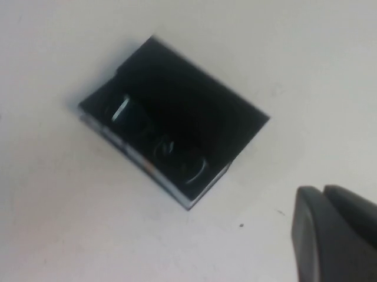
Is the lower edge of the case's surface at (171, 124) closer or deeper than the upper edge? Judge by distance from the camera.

closer

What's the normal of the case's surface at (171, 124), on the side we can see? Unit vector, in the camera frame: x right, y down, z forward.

x=0.02, y=-0.35, z=-0.94

